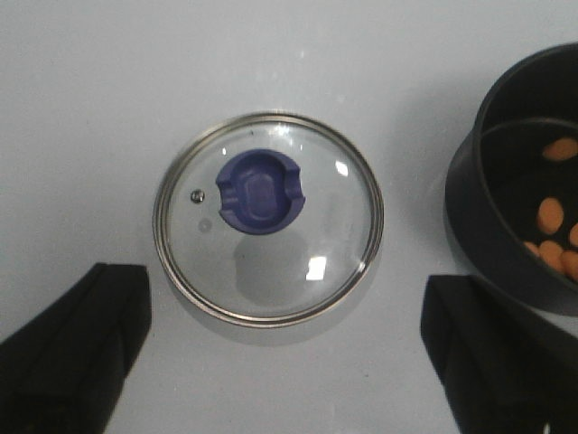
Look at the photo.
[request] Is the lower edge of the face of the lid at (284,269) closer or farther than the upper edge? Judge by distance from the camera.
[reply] closer
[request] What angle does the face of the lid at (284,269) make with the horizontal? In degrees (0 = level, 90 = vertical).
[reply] 1°
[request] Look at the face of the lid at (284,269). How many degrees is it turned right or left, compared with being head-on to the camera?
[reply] left by 3°
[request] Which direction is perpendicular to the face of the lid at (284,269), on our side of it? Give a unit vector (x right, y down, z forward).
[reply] x=-0.04, y=-0.30, z=-0.95
